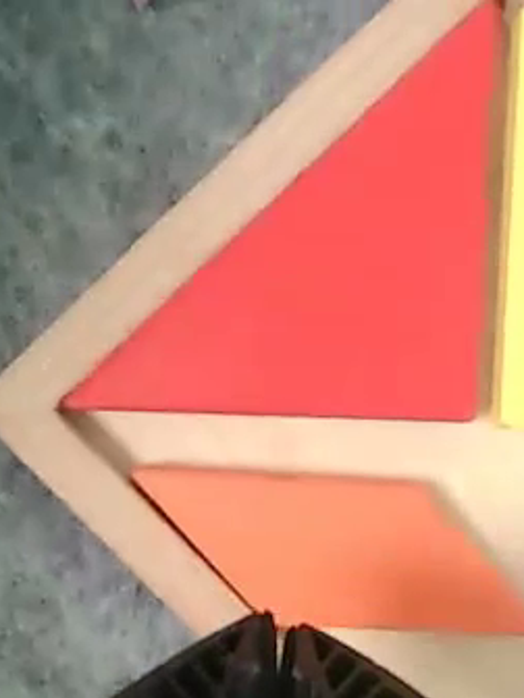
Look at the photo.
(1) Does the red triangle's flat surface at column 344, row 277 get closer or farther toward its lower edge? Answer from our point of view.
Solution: Closer
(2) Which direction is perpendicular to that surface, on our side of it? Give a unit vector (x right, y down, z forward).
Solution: [-0.05, -0.07, -1.00]
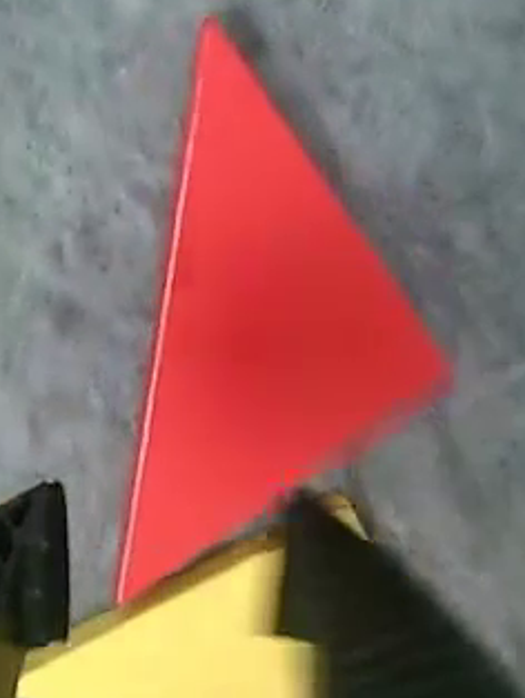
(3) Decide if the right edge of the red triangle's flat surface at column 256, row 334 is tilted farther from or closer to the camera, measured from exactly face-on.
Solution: Farther
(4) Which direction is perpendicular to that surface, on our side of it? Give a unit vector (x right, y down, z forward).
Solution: [0.17, 0.22, -0.96]
